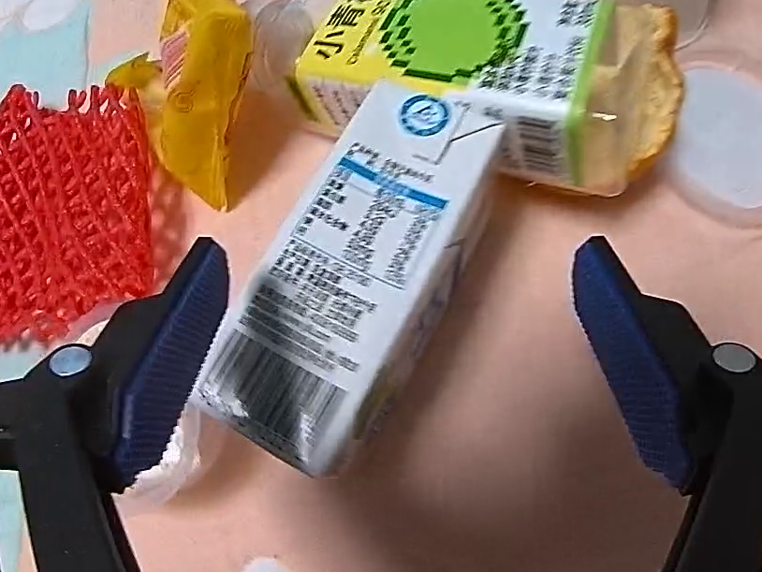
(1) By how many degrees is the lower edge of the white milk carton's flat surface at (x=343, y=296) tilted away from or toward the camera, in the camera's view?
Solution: toward the camera by 17 deg
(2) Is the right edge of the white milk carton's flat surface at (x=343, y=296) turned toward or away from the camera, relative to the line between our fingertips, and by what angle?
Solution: toward the camera by 2 deg
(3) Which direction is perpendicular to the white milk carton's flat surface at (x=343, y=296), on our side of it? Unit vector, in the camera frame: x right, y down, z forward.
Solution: (-0.05, -0.31, -0.95)
